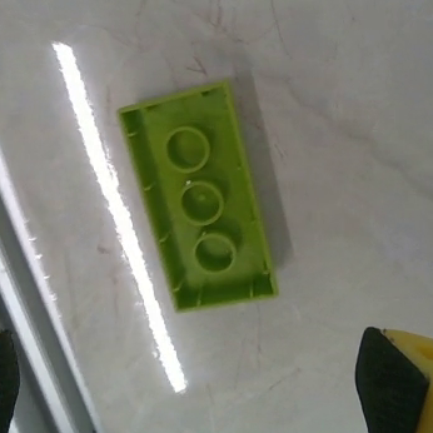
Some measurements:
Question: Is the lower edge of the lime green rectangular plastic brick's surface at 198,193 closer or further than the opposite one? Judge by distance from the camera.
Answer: Further

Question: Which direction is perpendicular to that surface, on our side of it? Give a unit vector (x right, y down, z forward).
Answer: [-0.03, 0.35, -0.94]

